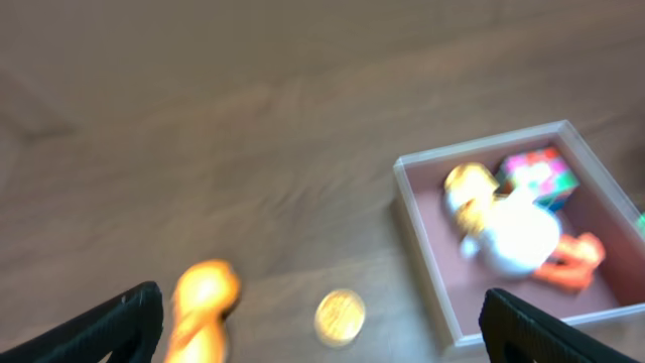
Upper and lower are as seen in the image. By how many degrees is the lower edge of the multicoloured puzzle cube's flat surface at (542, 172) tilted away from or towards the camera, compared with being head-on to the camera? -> 36 degrees towards the camera
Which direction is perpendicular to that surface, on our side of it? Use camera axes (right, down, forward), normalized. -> [-0.18, -0.54, -0.82]
